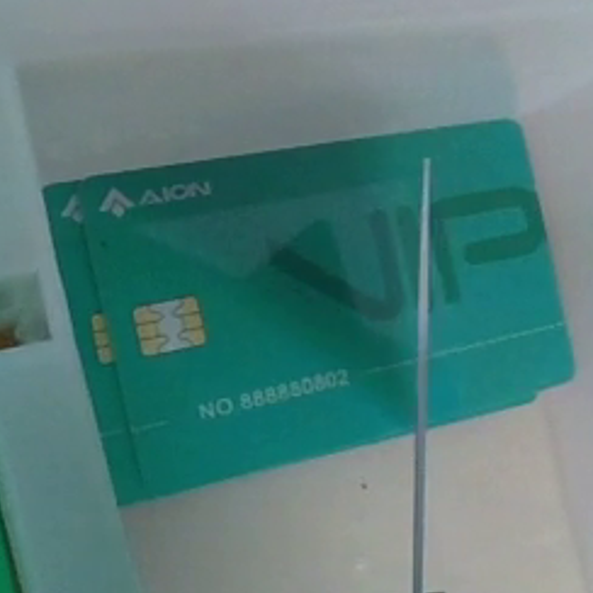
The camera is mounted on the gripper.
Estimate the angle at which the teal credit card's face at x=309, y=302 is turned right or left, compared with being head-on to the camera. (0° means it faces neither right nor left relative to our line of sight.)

Right by 18°.

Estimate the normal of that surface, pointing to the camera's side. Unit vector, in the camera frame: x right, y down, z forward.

[0.29, -0.09, -0.95]

